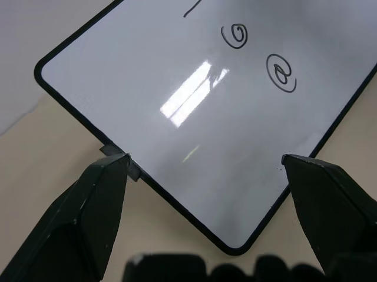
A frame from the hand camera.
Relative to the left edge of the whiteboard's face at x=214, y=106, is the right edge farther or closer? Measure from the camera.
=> farther
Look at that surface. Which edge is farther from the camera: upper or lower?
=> upper
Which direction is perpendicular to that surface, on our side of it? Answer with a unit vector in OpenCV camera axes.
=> [0.12, -0.21, -0.97]
